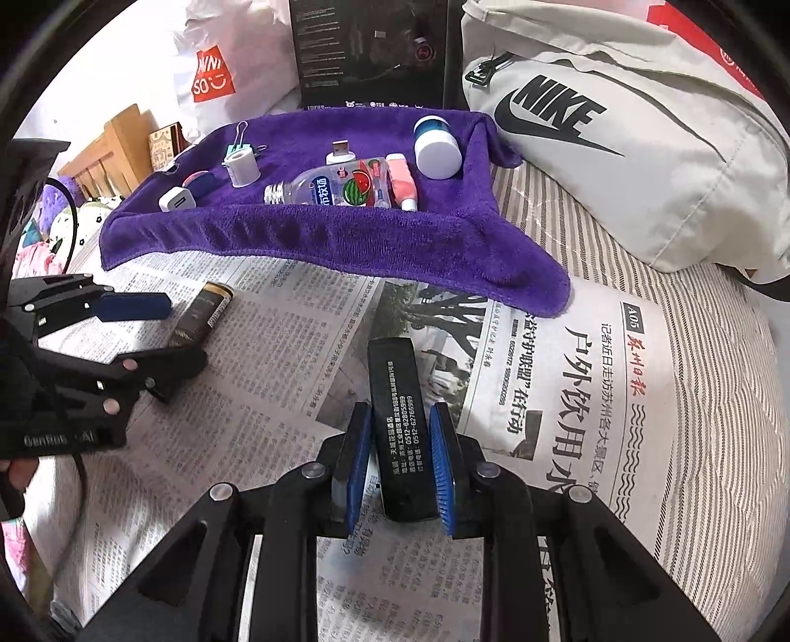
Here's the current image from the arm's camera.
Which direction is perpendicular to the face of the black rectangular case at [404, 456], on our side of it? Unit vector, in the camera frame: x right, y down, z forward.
(0.06, -0.54, -0.84)

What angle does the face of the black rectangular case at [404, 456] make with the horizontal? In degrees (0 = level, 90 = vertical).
6 degrees

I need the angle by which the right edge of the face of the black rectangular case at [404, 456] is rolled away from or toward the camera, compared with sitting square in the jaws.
4 degrees away

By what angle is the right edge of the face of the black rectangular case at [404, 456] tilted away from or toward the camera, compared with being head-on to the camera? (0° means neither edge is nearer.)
5 degrees away

